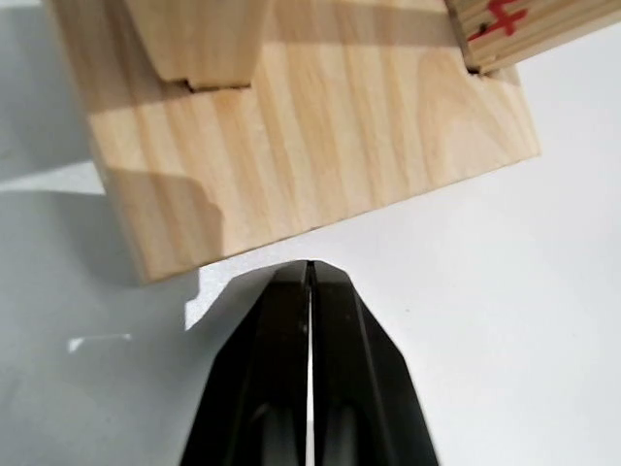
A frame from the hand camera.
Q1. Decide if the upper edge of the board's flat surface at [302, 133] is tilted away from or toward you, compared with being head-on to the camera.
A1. Away

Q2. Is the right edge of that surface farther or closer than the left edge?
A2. Farther

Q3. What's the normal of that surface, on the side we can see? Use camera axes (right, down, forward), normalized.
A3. x=0.42, y=-0.11, z=-0.90

